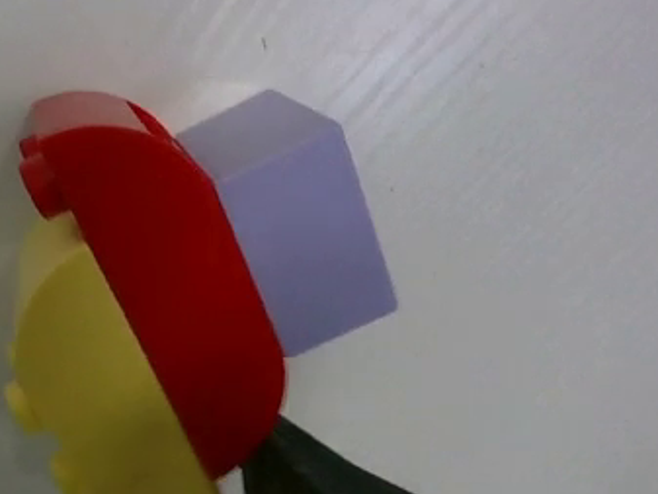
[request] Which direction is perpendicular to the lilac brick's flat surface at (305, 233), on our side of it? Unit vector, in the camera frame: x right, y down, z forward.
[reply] [0.36, 0.32, -0.88]
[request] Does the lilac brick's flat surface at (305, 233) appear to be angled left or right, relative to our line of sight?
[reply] Right.
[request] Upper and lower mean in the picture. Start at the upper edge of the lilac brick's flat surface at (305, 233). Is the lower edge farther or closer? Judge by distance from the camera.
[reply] Farther.
